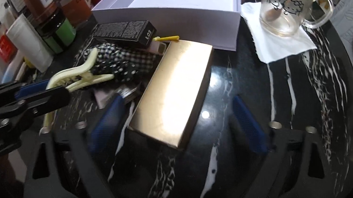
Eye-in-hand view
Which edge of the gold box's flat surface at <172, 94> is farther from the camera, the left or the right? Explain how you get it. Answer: Normal (right, down, forward): [-0.14, -0.33, -0.93]
Result: the left edge
